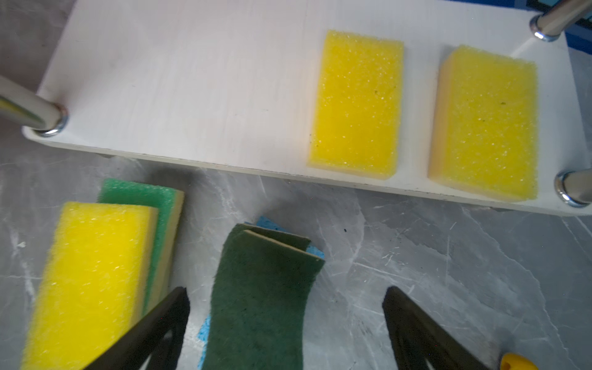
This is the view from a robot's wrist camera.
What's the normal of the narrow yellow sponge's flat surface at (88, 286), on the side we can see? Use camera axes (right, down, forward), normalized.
[0.04, -0.19, -0.98]

